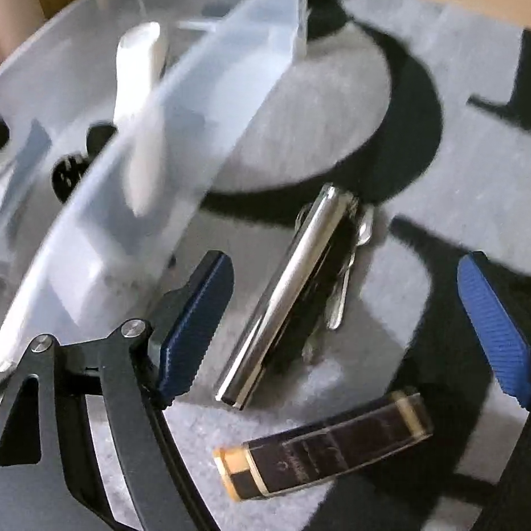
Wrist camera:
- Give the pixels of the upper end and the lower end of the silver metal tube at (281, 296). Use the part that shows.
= (338, 187) and (223, 403)
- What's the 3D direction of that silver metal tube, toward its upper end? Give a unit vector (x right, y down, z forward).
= [0.48, -0.85, 0.19]
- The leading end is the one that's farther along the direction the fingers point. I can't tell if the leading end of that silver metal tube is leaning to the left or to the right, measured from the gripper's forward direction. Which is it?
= Right.
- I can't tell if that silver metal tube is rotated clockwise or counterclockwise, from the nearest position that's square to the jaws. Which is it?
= CW.
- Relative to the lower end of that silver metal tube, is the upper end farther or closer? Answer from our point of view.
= Farther.
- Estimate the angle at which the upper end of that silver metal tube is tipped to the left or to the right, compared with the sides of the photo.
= 28° right.
